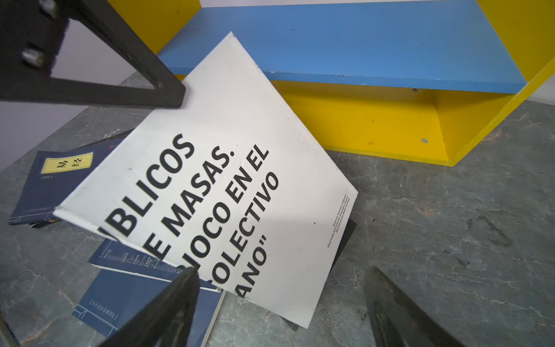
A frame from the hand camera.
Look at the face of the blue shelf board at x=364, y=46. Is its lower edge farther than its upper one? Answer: Nope.
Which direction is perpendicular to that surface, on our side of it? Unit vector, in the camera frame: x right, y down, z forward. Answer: [-0.12, -0.52, -0.85]
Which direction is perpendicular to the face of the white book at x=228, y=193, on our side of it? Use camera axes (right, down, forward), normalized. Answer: [0.59, -0.02, -0.81]
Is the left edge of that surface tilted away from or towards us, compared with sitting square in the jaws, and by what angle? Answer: 36° towards.
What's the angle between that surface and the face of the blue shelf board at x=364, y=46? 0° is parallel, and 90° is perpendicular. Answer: 51°.
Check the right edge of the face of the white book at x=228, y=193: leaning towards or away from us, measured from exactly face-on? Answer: Away.
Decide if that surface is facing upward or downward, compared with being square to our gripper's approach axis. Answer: Up.
